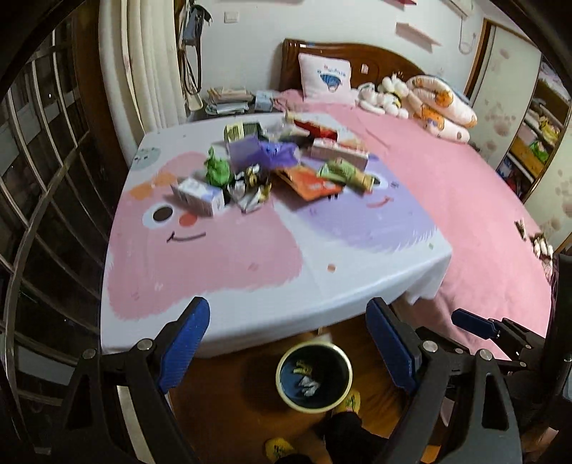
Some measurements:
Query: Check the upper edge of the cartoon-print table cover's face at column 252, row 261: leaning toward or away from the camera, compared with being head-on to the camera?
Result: away
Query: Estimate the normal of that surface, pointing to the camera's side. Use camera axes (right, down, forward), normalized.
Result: x=0.09, y=-0.62, z=-0.78
